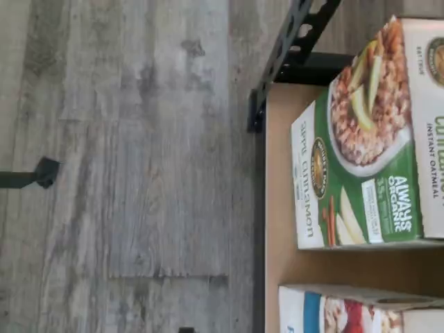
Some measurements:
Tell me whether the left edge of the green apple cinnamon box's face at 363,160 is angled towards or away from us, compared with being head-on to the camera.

Away from us.

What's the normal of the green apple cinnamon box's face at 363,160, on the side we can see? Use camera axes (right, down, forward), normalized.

x=-0.99, y=-0.02, z=-0.14

